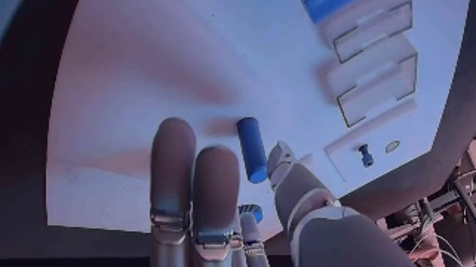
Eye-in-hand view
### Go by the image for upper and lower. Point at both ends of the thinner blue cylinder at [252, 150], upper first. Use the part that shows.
[246, 117] and [259, 182]

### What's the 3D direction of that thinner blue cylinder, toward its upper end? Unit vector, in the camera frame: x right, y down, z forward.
(-0.13, -0.68, 0.72)

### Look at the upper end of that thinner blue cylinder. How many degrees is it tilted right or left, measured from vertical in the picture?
11 degrees left

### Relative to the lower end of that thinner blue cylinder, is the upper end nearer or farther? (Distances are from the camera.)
farther

